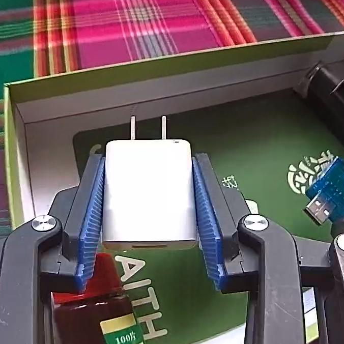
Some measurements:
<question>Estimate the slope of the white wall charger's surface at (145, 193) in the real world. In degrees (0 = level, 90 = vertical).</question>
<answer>9 degrees.</answer>
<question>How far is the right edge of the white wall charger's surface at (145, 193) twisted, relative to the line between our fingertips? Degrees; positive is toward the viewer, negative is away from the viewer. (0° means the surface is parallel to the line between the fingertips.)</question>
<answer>4</answer>
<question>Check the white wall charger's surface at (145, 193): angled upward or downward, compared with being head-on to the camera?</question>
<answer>Upward.</answer>
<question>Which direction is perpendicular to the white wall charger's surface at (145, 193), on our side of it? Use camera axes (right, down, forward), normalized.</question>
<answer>(0.02, -0.33, -0.94)</answer>
